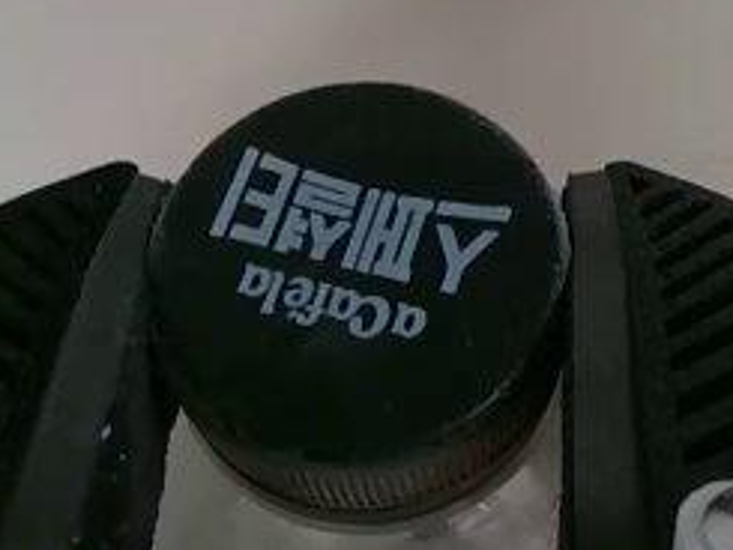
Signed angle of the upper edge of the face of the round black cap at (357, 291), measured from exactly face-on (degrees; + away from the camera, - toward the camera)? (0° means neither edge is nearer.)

26

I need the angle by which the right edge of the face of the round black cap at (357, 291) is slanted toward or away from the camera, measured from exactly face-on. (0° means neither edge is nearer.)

7° toward.

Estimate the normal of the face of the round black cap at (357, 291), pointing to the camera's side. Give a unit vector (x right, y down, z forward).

(-0.11, -0.44, -0.89)

